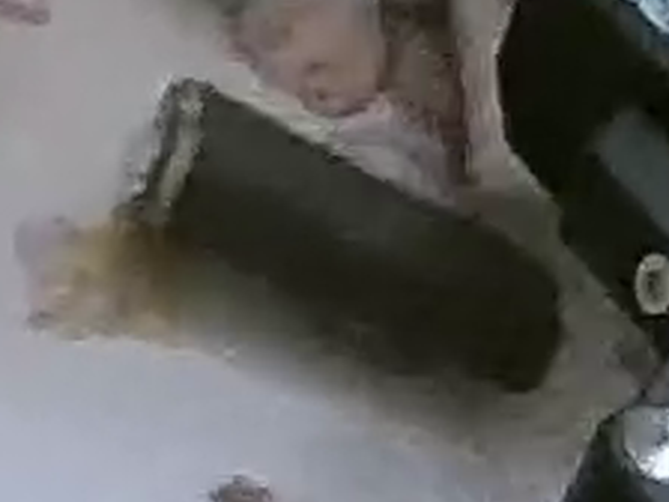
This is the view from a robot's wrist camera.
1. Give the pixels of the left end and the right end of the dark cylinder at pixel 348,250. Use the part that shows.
141,140 and 554,360
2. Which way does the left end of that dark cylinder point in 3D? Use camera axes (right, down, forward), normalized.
(-0.85, -0.45, -0.26)
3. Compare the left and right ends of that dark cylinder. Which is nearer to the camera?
Left.
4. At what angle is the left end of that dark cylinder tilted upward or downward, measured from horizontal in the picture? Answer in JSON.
{"direction": "up", "degrees": 28}
